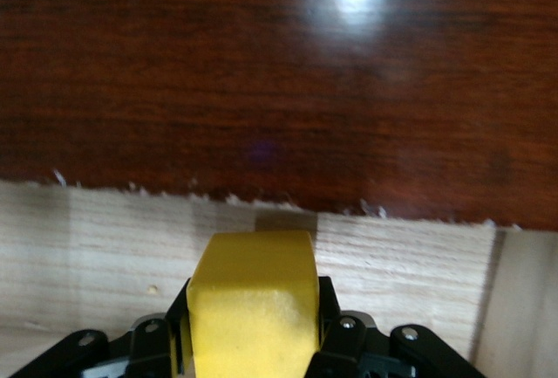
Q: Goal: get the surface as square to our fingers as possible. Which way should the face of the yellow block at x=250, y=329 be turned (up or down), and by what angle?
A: turn it 2 degrees up
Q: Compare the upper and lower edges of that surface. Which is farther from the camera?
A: lower
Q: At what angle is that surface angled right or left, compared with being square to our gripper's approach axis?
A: 1 degree right
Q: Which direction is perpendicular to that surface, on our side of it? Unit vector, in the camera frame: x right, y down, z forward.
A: x=0.02, y=0.21, z=-0.98
